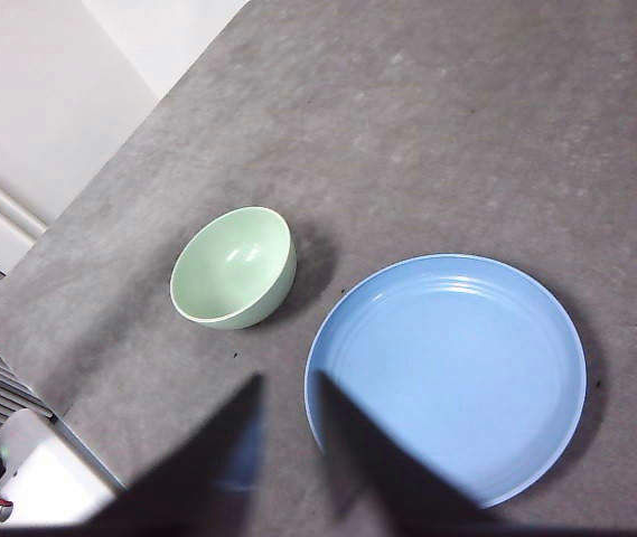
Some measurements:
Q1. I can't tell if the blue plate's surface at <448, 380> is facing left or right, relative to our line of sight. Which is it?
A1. Left

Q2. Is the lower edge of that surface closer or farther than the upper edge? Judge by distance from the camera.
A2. Closer

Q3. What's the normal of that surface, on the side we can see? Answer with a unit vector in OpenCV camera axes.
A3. x=-0.38, y=-0.52, z=-0.77

